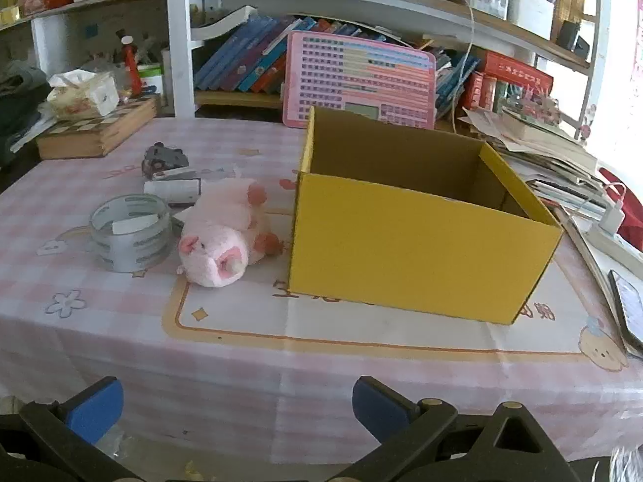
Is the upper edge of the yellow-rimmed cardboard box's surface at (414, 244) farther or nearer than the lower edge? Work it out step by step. Normal (right, down, forward): x=-0.04, y=0.57, z=-0.82
Result: Nearer.
